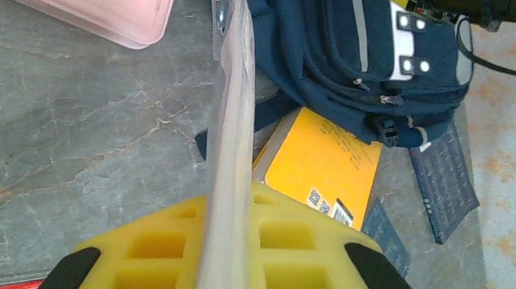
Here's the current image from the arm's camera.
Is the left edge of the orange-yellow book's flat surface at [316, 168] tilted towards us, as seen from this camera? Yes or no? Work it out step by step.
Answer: Normal (right, down, forward): (0.65, -0.12, -0.75)
Result: Yes
